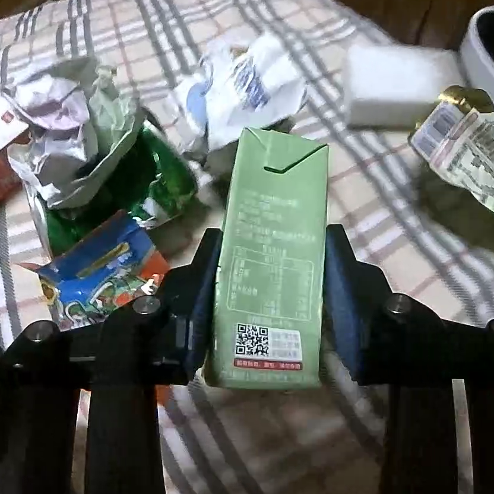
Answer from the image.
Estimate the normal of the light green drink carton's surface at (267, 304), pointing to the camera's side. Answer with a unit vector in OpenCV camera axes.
[0.10, -0.40, -0.91]
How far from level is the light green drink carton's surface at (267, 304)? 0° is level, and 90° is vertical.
5 degrees
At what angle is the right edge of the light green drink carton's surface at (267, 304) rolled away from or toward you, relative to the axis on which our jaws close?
away by 8 degrees
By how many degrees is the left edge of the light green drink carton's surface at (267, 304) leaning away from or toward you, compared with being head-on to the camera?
toward by 9 degrees
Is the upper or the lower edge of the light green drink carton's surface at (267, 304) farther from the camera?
upper
